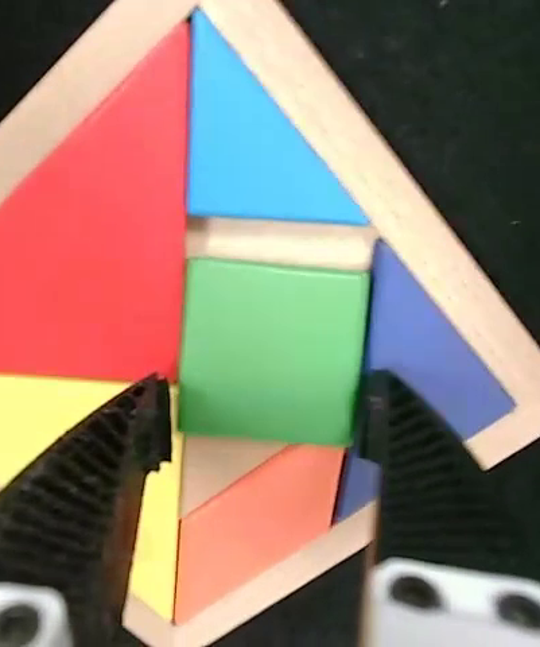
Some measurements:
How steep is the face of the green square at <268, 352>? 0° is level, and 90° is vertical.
3°

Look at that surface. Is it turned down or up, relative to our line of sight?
down

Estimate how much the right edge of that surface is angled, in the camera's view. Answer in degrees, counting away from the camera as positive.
5

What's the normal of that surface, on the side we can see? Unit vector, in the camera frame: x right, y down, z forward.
x=0.08, y=0.34, z=-0.94

